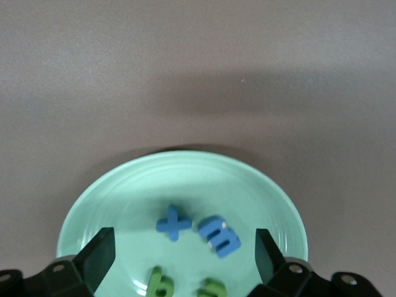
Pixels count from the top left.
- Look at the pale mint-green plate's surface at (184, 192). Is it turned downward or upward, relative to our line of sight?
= downward
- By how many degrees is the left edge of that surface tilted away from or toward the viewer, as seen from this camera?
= 0°
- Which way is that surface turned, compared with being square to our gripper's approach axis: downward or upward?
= downward
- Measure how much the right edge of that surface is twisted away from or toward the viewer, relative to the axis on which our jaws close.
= away from the viewer by 3°
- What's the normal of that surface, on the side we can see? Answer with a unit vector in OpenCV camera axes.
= x=0.04, y=0.28, z=-0.96
